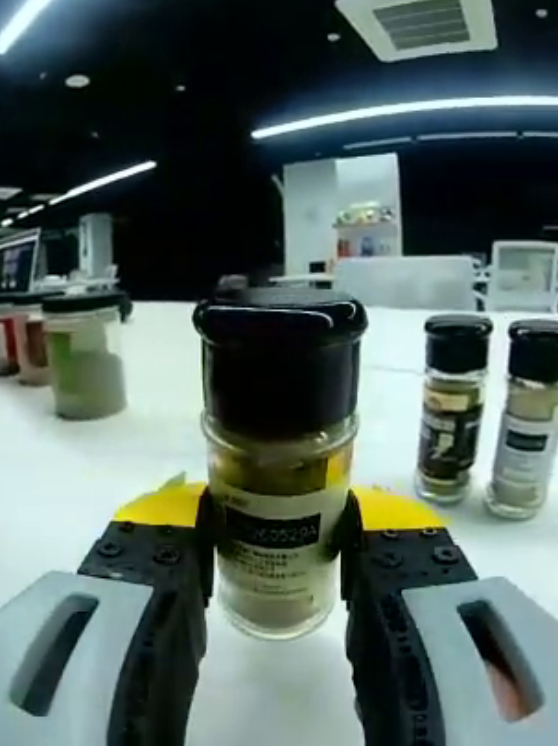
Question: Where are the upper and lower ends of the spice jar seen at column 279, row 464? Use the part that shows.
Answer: column 285, row 287 and column 271, row 637

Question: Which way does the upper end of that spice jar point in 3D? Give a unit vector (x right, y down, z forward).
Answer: x=0.03, y=-0.95, z=-0.32

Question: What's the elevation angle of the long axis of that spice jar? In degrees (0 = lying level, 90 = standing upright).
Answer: 85 degrees.

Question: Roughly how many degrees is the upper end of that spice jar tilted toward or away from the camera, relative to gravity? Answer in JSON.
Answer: {"direction": "toward", "degrees": 2}

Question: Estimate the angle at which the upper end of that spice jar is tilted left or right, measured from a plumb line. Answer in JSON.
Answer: {"direction": "right", "degrees": 4}

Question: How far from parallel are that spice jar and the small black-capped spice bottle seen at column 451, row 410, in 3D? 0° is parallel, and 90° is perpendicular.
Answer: 3 degrees.

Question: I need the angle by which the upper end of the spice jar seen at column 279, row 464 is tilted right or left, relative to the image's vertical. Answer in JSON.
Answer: {"direction": "right", "degrees": 2}

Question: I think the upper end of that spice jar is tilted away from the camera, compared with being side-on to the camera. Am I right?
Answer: Nope.

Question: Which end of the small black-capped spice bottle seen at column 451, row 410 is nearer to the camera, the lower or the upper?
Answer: Upper.

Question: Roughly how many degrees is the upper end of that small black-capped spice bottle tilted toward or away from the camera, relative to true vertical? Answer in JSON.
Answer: {"direction": "away", "degrees": 1}

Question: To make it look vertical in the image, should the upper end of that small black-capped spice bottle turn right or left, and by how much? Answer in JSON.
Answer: {"turn": "left", "degrees": 7}

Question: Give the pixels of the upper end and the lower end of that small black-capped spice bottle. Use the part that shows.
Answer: column 459, row 315 and column 437, row 503

